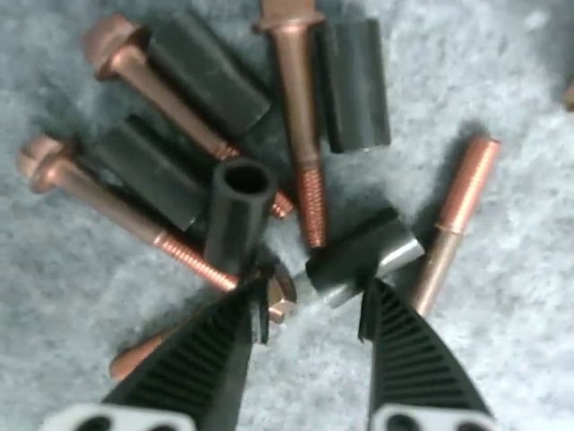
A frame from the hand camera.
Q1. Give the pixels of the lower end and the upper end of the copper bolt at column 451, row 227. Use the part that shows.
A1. column 417, row 313 and column 487, row 137

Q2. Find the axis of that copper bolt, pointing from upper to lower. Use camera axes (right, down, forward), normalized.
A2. (-0.26, 0.93, 0.27)

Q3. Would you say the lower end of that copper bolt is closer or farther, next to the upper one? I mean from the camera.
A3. farther

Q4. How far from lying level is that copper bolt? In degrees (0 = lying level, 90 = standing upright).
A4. 0°

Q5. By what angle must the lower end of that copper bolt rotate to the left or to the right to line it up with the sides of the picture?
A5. turn it to the right by 22°

